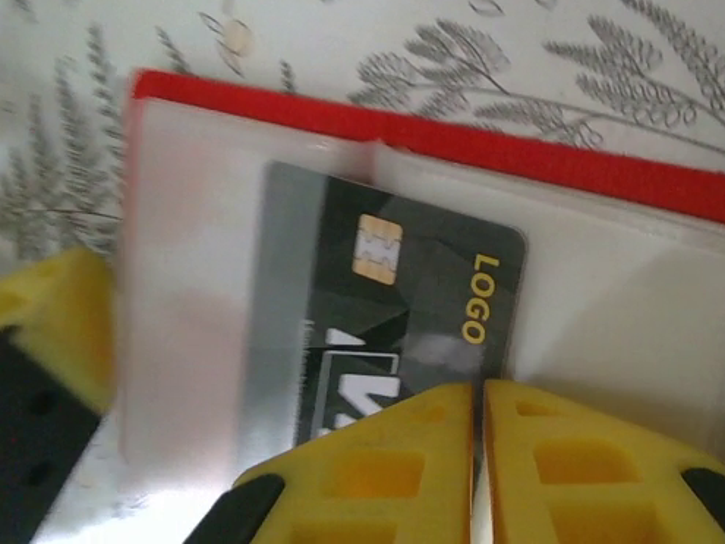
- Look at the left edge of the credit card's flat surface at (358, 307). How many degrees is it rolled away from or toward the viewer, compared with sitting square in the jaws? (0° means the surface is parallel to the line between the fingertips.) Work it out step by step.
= Normal (right, down, forward): (-0.61, 0.18, -0.77)
Line between the fingertips: (0.98, 0.00, -0.19)
Result: 27° away
